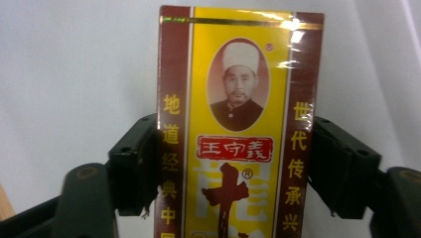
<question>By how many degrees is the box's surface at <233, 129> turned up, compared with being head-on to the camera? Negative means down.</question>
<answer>-9</answer>
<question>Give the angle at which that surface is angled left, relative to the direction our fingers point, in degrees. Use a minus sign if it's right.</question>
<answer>2</answer>
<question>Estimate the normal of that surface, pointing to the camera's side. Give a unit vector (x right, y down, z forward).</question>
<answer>[-0.02, 0.11, -0.99]</answer>
